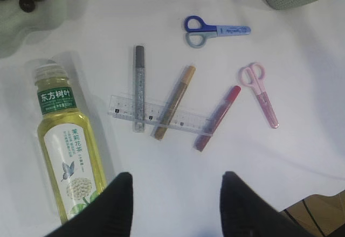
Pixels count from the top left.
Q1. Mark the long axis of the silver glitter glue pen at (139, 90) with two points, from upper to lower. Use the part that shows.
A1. (140, 45) and (138, 132)

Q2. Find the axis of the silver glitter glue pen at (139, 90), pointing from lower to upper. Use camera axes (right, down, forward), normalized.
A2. x=0.01, y=-1.00, z=0.06

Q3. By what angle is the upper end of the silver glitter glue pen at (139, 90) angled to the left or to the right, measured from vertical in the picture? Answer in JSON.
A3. {"direction": "right", "degrees": 1}

